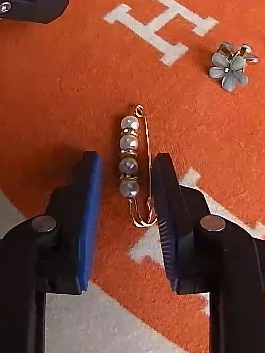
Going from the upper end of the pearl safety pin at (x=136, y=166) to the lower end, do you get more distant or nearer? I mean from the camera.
nearer

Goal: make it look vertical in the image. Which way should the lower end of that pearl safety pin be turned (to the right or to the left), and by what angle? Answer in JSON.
{"turn": "left", "degrees": 3}

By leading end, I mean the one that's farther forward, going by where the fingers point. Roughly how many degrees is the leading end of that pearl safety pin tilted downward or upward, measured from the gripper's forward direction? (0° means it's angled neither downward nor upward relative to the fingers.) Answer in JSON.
{"direction": "up", "degrees": 47}

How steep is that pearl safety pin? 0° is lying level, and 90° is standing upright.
1°

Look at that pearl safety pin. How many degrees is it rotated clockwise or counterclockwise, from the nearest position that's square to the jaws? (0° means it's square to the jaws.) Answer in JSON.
{"direction": "CCW", "degrees": 4}

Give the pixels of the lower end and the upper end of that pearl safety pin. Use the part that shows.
(x=139, y=227) and (x=132, y=105)

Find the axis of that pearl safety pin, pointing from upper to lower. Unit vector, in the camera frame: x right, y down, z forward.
[0.05, 0.98, -0.21]

